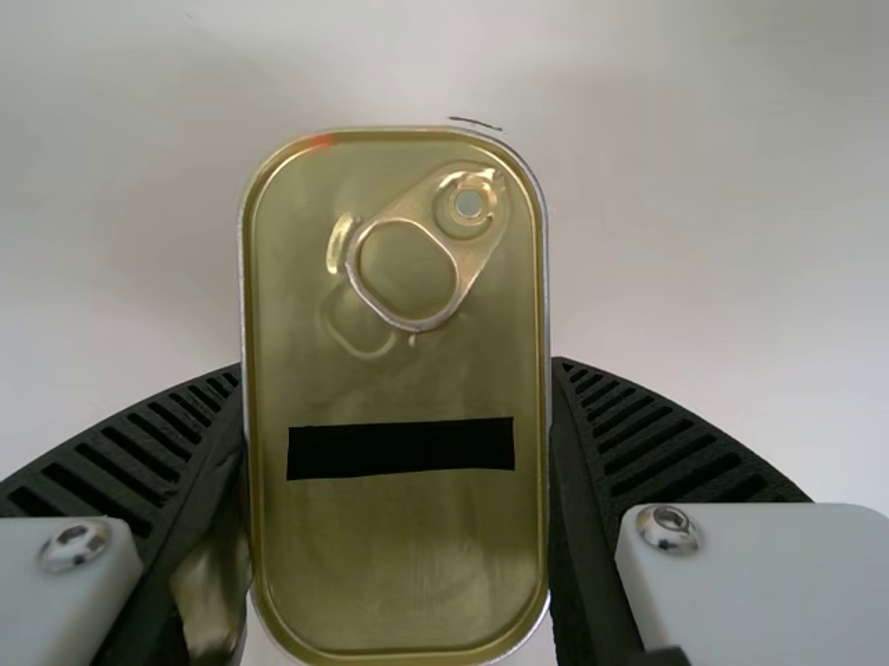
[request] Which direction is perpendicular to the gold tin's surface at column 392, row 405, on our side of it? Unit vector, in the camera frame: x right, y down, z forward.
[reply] x=0.05, y=-0.01, z=-1.00
